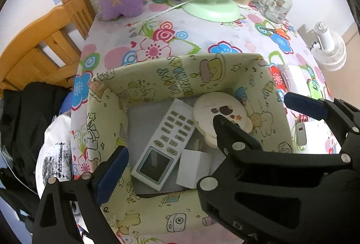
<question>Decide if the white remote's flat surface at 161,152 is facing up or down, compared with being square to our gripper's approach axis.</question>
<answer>Up</answer>
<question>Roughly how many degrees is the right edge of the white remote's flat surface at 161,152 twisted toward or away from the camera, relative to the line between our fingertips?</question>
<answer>1 degree away</answer>
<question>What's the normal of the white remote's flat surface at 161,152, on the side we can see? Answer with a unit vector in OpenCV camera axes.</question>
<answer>x=0.02, y=-0.22, z=-0.98</answer>
